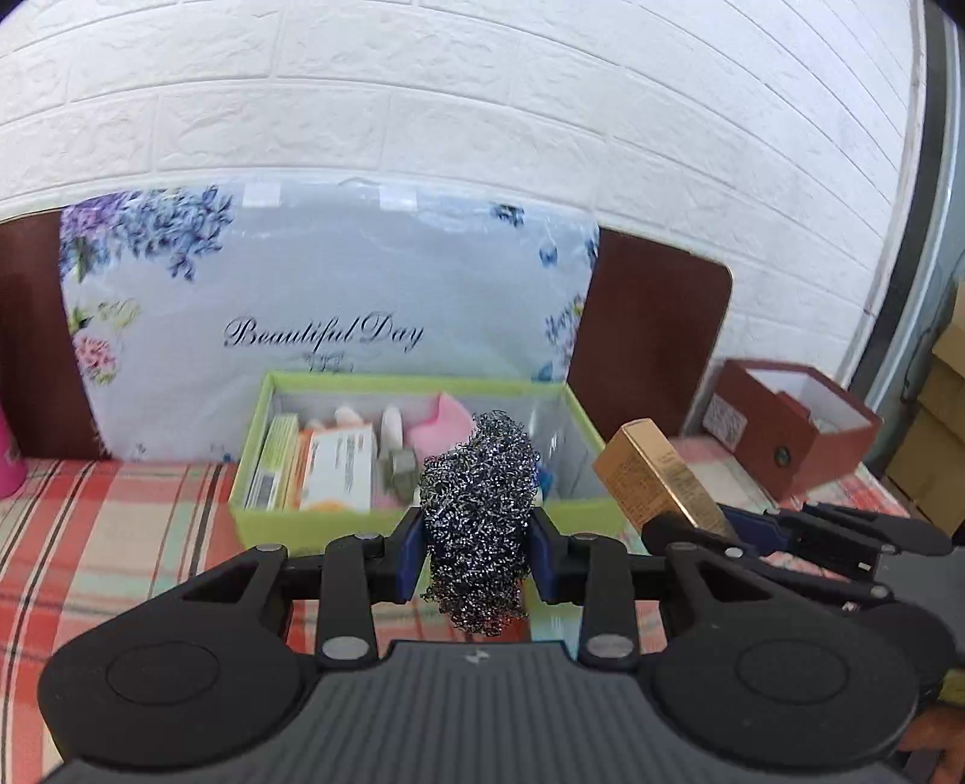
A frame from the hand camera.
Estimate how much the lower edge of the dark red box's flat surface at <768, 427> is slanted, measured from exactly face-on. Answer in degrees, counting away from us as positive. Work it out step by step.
Normal (right, down, forward): x=-0.93, y=0.01, z=-0.36
Result: 4
